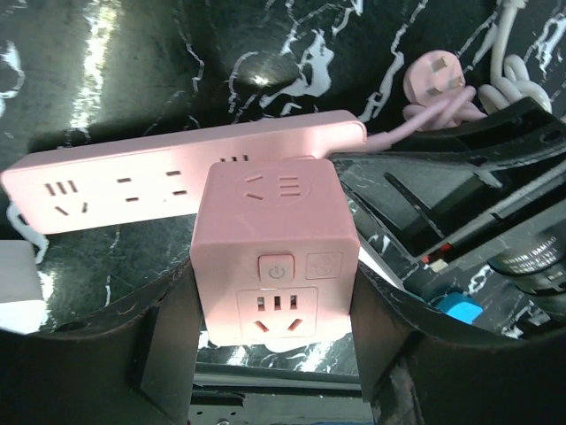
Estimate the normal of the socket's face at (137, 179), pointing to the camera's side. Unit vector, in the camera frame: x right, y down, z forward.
[0.09, 0.56, -0.82]
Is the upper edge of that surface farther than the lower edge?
no
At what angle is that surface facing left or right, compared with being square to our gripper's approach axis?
6° right
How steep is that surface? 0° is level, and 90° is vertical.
10°
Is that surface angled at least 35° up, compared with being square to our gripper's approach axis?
no
